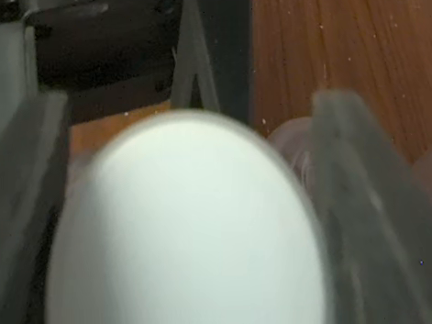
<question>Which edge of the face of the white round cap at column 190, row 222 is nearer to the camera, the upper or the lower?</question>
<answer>The lower edge</answer>
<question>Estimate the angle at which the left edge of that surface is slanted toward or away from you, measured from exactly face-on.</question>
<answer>1 degree toward me</answer>
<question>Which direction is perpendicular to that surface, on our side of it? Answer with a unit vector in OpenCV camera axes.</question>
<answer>[0.06, -0.25, -0.97]</answer>
